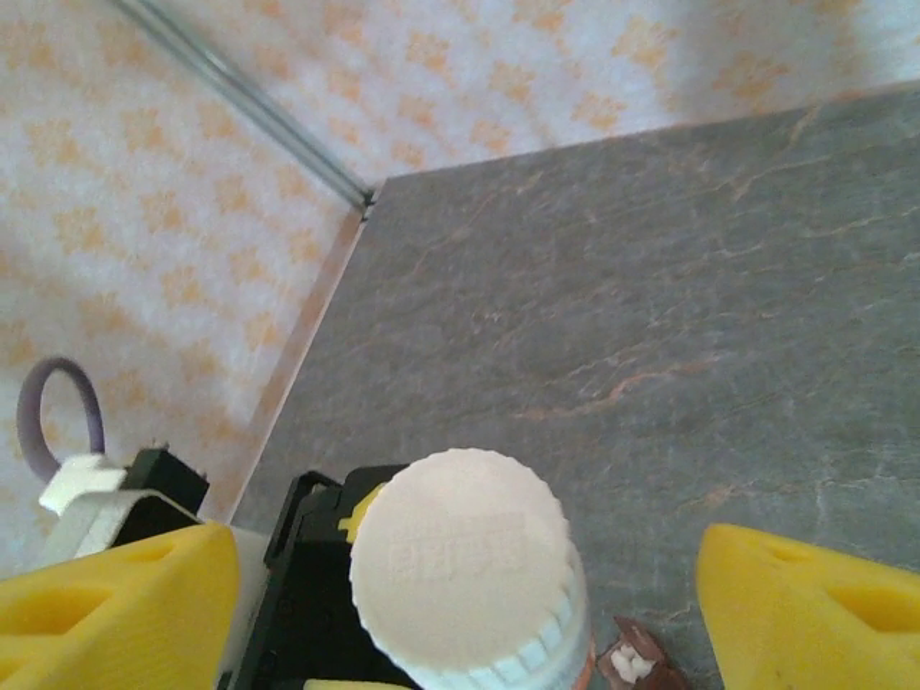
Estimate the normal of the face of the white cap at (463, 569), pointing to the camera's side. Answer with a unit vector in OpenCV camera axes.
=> (-0.20, -0.59, -0.78)
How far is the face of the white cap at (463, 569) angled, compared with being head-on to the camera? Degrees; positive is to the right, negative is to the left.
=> -12
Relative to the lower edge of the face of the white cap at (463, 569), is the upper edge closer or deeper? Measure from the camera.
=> deeper
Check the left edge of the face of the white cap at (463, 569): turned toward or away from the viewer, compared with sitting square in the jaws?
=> away
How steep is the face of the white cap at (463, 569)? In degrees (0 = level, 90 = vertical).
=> 24°
